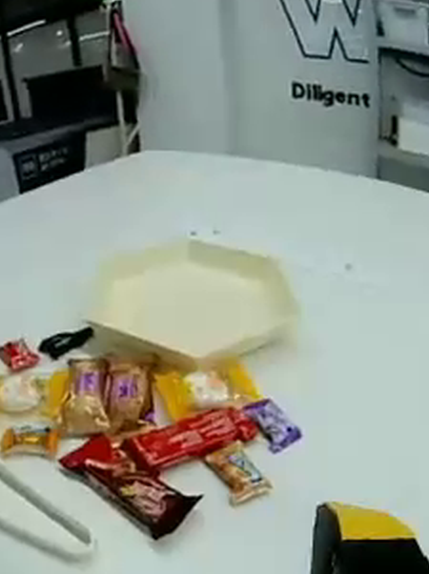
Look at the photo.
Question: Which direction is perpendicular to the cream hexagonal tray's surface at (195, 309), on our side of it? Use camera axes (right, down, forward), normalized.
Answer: x=0.02, y=-0.87, z=-0.49

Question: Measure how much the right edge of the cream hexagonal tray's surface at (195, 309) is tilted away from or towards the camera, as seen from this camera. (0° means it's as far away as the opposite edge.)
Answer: 1 degree away.

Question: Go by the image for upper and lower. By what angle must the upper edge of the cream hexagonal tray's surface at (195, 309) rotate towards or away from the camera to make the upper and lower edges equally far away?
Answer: Turn it 57 degrees towards the camera.

